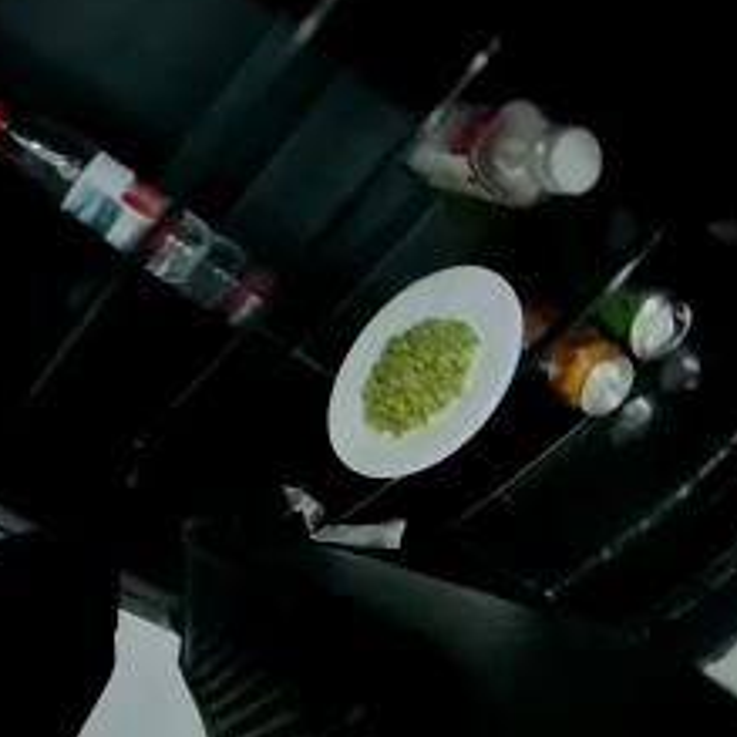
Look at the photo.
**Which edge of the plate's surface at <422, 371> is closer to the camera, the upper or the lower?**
the lower edge

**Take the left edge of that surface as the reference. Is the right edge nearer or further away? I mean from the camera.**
nearer

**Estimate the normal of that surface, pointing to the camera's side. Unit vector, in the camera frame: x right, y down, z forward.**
(-0.65, -0.48, -0.59)

